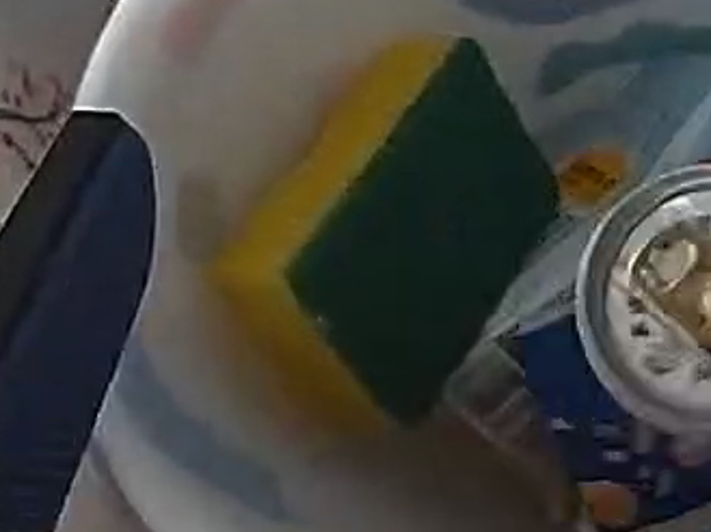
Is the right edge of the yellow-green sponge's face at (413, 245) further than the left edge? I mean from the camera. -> Yes
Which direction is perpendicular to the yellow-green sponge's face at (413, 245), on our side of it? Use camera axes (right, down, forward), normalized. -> x=0.61, y=0.11, z=-0.79
